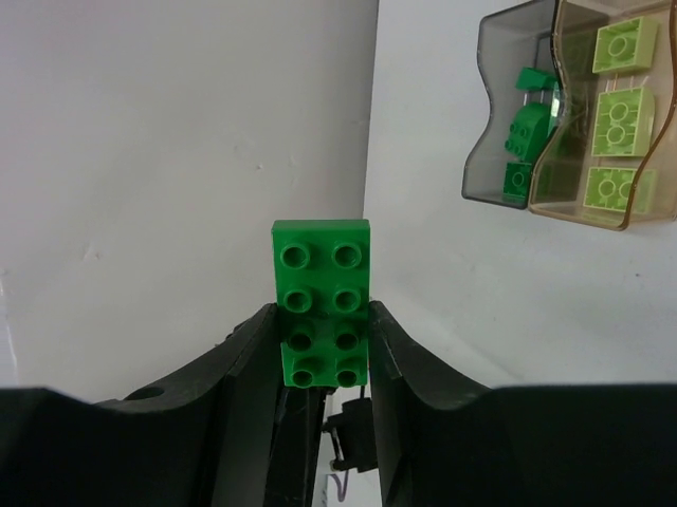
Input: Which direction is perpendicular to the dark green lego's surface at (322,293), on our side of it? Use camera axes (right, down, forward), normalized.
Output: x=0.00, y=0.33, z=-0.94
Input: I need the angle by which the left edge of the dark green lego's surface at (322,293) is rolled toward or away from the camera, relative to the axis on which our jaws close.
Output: 0°
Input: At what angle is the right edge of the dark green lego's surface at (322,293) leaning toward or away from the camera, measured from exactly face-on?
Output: 2° toward
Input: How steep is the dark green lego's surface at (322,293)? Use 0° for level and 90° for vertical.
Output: 66°
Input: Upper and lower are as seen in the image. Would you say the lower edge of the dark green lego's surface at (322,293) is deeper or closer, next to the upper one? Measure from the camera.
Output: deeper
